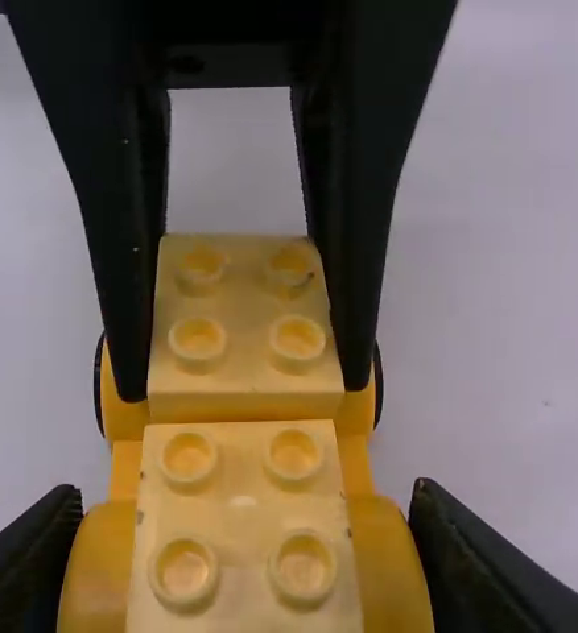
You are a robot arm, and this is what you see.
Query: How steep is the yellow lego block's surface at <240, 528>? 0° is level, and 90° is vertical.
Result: 4 deg
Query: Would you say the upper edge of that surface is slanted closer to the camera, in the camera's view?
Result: no
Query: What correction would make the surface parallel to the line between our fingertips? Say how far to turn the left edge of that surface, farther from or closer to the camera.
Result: turn it 1 deg farther from the camera
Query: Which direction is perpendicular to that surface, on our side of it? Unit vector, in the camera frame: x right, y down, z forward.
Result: x=0.09, y=-0.59, z=-0.80
